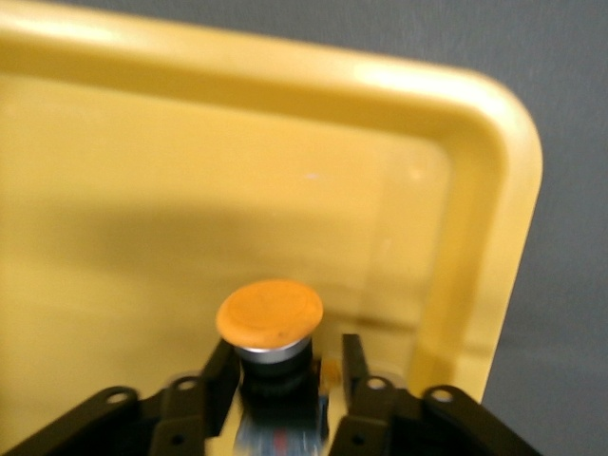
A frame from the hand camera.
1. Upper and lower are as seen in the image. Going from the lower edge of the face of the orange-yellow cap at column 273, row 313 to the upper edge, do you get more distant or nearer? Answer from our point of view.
More distant
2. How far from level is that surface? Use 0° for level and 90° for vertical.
71 deg
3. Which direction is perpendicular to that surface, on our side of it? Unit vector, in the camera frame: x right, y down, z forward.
x=-0.04, y=-0.87, z=-0.50
